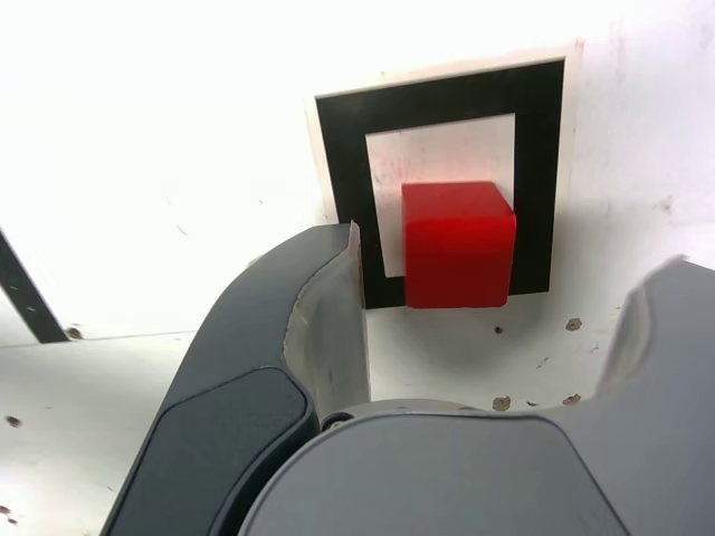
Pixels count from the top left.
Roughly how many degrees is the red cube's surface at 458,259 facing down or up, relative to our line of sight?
29° down
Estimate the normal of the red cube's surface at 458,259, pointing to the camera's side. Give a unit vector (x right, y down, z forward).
x=-0.08, y=0.50, z=-0.86
